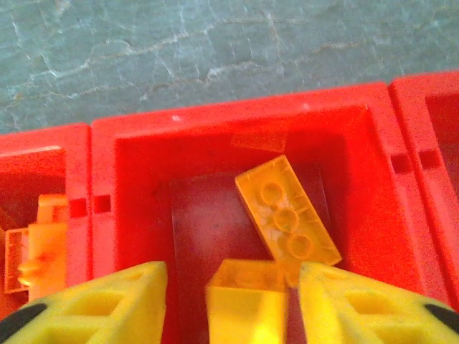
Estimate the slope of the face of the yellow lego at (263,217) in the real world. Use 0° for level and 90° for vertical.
10 degrees.
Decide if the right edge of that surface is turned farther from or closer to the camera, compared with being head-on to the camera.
Farther from the camera.
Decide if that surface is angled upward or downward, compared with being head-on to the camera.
Upward.
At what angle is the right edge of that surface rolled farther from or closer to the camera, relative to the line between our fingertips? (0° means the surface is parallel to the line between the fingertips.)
7 degrees farther from the camera.
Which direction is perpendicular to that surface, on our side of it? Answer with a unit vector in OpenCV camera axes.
(0.11, -0.30, -0.95)
